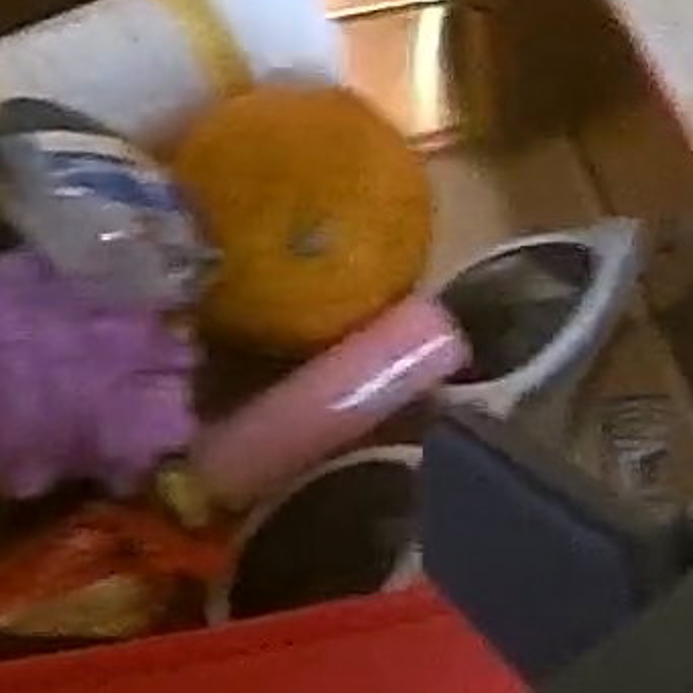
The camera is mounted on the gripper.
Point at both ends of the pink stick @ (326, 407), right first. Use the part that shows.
(451, 322) and (198, 490)
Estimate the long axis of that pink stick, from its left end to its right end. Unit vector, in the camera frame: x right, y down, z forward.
x=0.83, y=-0.55, z=0.02
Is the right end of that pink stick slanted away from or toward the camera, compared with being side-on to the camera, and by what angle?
0°
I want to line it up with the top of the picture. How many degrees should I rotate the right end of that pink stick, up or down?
turn it down by 34°
